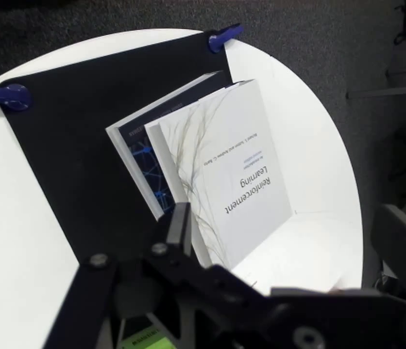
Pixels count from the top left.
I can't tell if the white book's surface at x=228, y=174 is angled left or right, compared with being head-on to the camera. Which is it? right
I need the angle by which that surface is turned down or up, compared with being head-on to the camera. 5 degrees down
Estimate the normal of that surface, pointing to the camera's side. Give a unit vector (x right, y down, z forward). [0.62, 0.06, -0.78]
